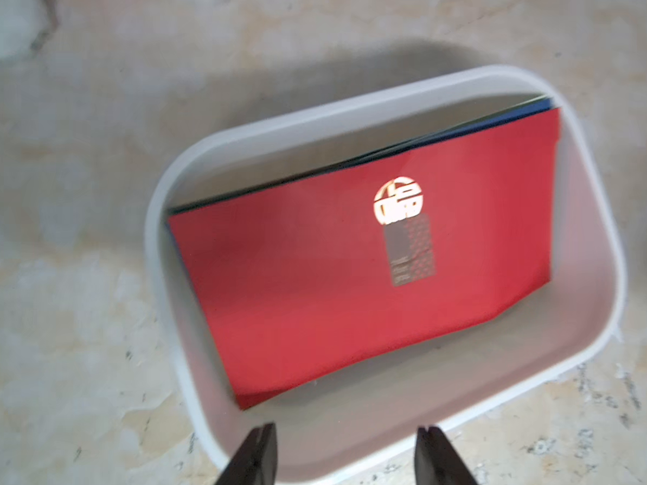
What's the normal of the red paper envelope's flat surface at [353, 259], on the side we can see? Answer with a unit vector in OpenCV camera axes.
(0.18, 0.29, -0.94)

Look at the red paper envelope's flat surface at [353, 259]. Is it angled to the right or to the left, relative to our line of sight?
Right.

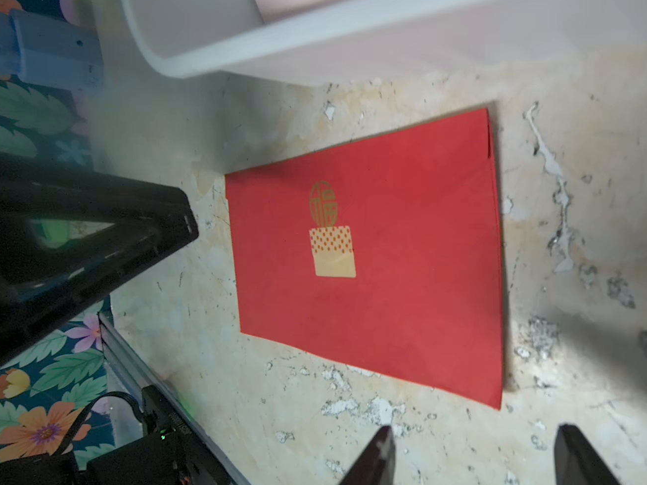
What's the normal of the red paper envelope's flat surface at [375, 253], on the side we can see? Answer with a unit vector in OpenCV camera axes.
(-0.82, 0.11, -0.57)

